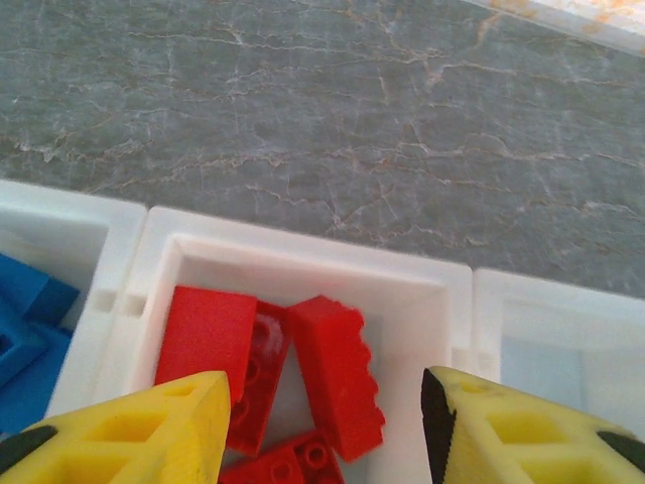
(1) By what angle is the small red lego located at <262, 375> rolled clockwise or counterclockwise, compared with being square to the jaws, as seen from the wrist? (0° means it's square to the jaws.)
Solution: 12 deg clockwise
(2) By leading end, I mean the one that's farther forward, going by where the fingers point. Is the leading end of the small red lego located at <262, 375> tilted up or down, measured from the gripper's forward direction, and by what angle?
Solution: 50 deg up
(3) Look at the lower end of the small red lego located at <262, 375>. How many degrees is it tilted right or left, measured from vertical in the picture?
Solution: 10 deg left
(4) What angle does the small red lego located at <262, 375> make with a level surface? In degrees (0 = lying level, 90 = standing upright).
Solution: 5 deg
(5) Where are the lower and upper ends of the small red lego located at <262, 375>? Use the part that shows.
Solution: <248, 455> and <275, 304>
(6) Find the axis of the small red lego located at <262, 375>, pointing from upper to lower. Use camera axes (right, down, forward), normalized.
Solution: (-0.15, 0.96, -0.25)
